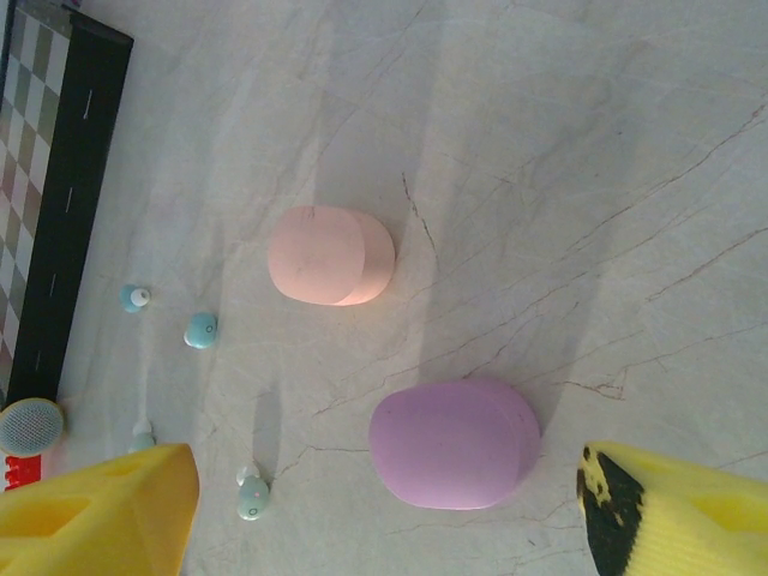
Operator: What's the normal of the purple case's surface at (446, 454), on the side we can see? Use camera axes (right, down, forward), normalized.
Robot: x=-0.62, y=-0.03, z=-0.78
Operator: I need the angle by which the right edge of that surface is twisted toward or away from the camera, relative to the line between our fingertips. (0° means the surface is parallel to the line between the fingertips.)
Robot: 39° toward
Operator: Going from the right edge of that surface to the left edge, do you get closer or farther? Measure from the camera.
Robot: Farther
